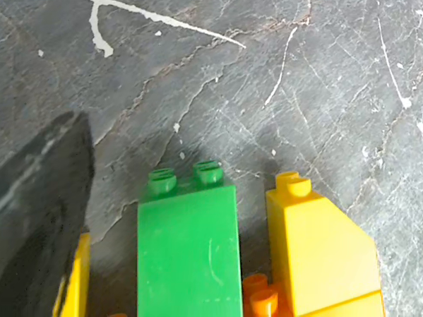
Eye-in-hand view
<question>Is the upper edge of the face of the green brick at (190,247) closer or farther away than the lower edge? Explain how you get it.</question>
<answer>Normal (right, down, forward): [0.11, 0.09, -0.99]
Result: Closer</answer>
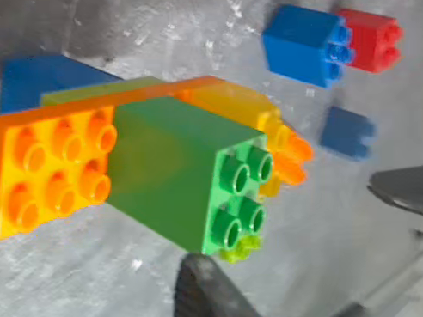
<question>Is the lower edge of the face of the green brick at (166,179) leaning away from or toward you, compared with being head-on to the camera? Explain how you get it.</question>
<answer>Normal (right, down, forward): [-0.48, 0.19, -0.86]
Result: Away</answer>
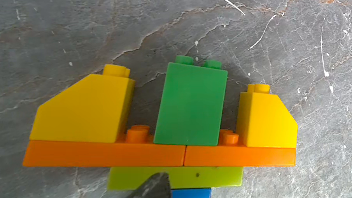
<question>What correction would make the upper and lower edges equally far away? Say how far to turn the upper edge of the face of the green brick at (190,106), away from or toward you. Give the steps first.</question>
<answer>Normal (right, down, forward): [0.02, 0.02, -1.00]
Result: Turn it away from me by 3°</answer>
